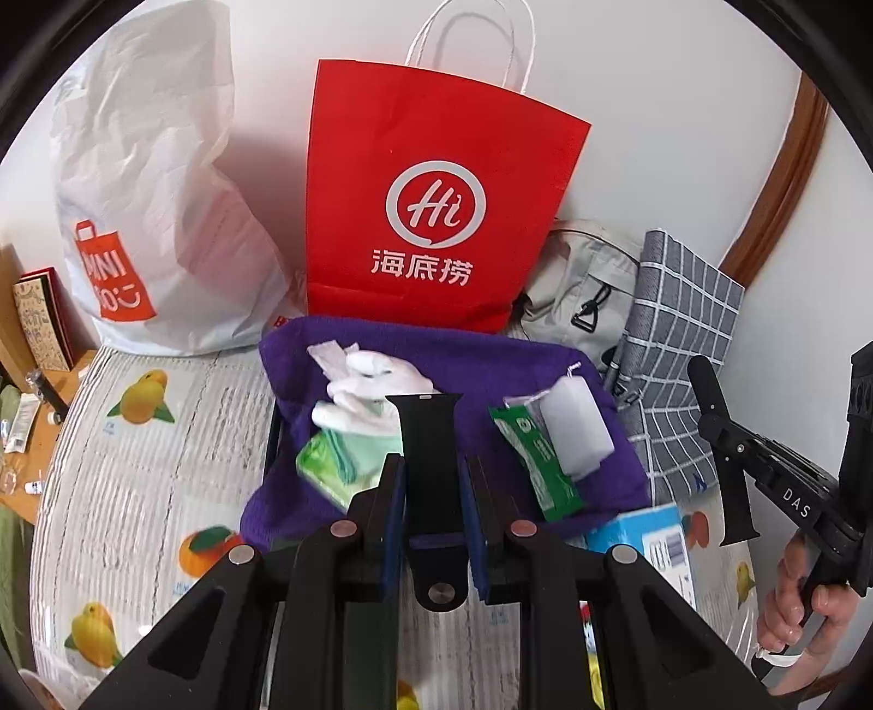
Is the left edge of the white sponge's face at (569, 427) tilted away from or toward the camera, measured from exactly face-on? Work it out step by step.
Normal (right, down, forward): x=-0.89, y=-0.08, z=-0.45
Result: Away.
